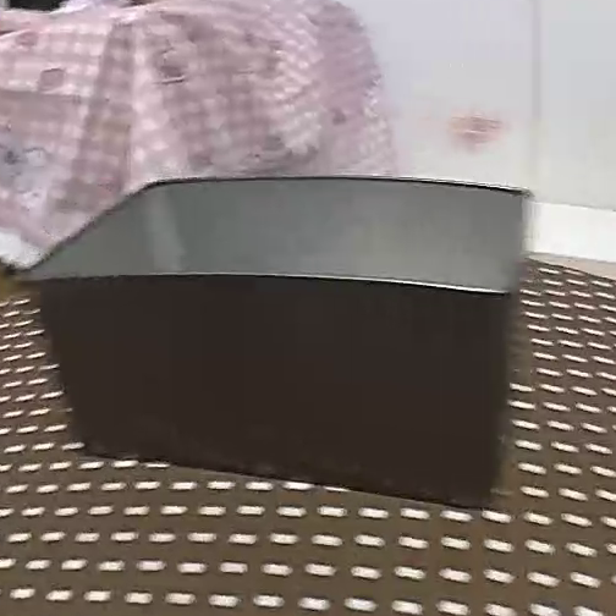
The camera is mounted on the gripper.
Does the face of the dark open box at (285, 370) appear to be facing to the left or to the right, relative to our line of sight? left
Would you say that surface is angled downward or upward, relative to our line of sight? down
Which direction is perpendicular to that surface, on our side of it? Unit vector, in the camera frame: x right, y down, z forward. x=-0.29, y=0.44, z=-0.85
